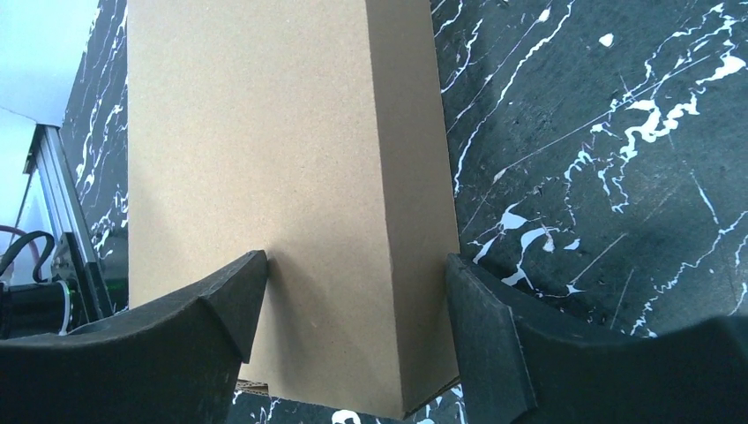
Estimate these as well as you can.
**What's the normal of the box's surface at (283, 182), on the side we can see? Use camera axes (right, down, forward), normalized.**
[-0.56, -0.05, -0.83]

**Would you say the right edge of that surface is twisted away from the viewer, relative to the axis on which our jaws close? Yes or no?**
No

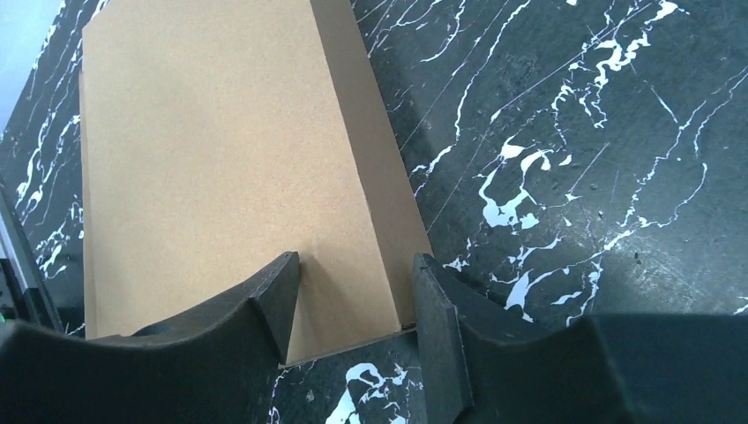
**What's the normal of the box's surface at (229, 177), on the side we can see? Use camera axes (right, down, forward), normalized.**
[-0.45, -0.14, -0.88]

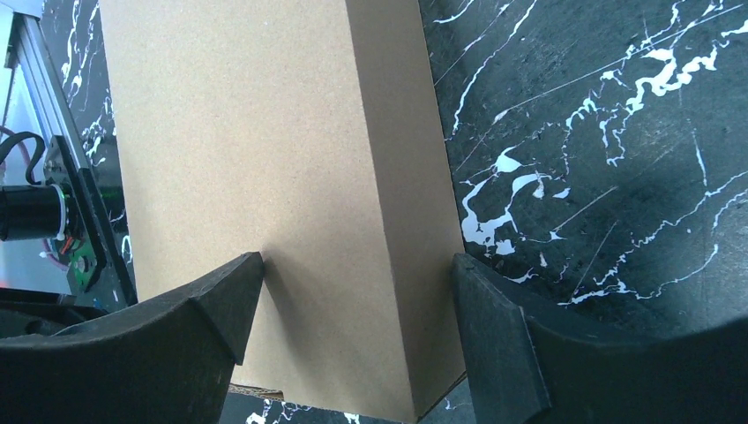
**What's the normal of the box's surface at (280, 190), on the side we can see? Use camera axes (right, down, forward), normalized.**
[-0.55, 0.06, -0.83]

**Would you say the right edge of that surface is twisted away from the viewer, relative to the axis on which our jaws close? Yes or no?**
No

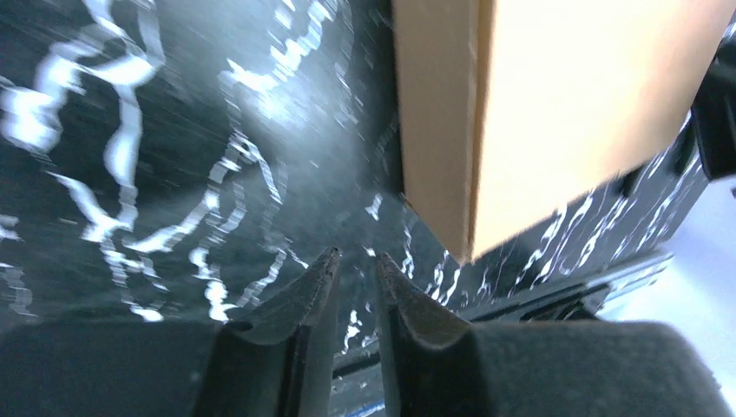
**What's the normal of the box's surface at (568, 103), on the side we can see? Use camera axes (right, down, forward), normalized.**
[0.51, 0.50, -0.70]

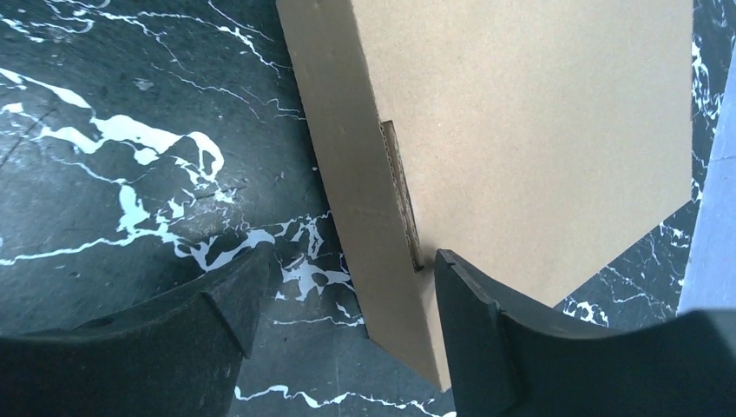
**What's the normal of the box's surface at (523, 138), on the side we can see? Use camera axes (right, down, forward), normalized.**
[0.51, 0.10, -0.85]

